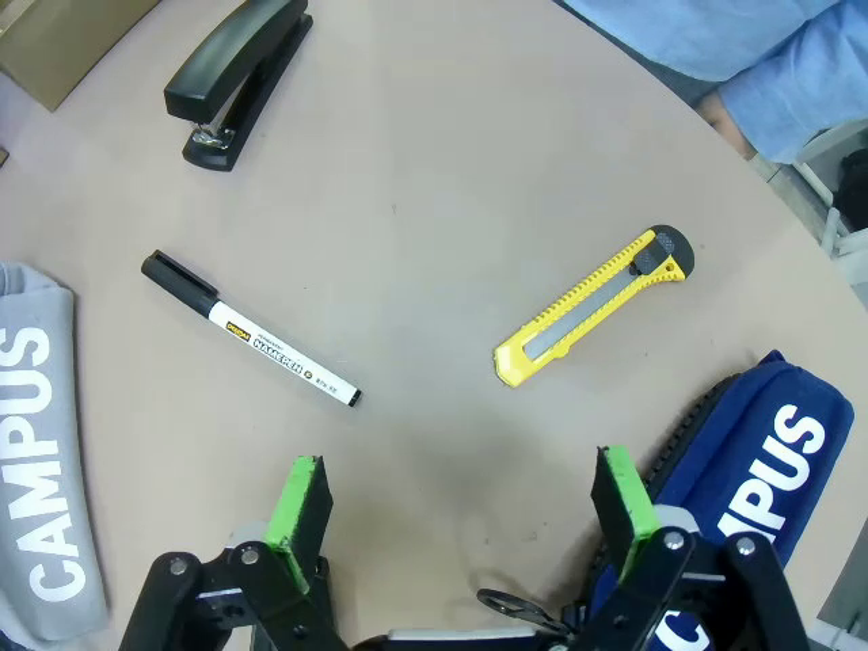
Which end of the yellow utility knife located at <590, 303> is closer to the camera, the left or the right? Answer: the left end
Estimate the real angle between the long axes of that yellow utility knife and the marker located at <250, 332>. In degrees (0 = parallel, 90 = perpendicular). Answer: 67 degrees
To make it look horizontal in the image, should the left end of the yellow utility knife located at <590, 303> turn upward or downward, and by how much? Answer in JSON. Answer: {"turn": "up", "degrees": 37}
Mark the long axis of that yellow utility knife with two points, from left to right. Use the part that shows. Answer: <497, 373> and <681, 232>
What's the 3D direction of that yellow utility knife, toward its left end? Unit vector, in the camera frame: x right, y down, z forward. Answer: (-0.81, 0.56, -0.14)
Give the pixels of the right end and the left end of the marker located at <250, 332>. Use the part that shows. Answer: <356, 402> and <146, 258>
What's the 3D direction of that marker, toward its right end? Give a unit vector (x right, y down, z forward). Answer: (0.83, 0.54, 0.09)
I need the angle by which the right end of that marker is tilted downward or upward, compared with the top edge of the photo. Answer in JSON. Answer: {"direction": "down", "degrees": 34}
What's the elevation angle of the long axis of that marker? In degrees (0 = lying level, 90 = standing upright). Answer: 4 degrees
